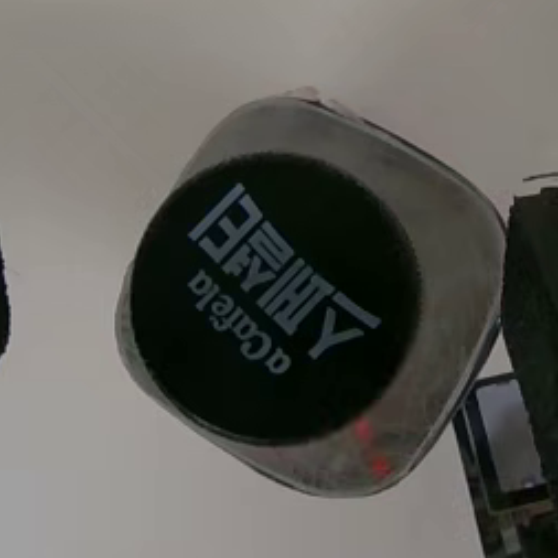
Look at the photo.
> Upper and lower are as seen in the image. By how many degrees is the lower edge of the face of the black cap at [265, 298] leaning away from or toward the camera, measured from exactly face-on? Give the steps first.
Normal (right, down, forward): (-0.15, 0.02, -0.99)
Result: away from the camera by 2°
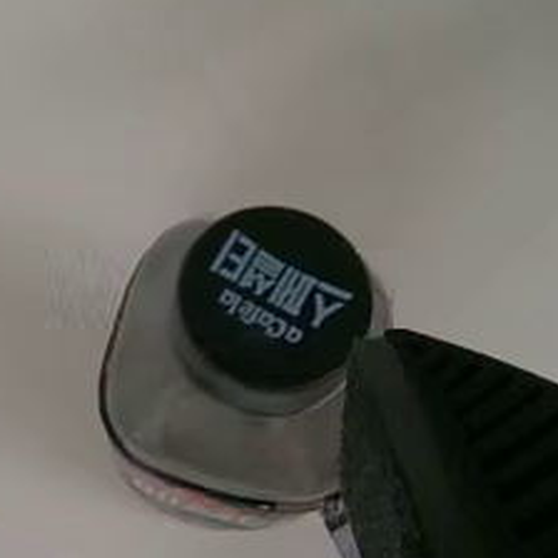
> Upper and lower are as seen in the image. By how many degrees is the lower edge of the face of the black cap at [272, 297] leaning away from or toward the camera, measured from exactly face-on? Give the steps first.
Normal (right, down, forward): (0.12, -0.32, -0.94)
Result: toward the camera by 18°
